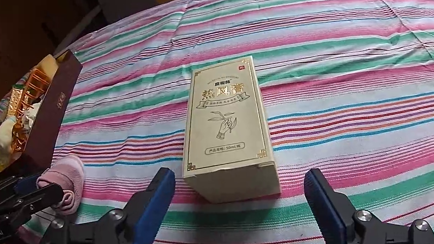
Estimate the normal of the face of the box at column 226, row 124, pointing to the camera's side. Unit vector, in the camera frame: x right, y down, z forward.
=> x=-0.31, y=-0.60, z=-0.74
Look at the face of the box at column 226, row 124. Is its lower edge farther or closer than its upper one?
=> closer
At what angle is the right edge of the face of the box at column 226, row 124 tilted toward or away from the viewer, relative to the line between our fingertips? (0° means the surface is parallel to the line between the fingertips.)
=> 14° toward
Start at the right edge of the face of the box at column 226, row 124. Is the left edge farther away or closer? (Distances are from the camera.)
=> farther away
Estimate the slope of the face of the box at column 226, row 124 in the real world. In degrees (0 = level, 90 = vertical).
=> 2°
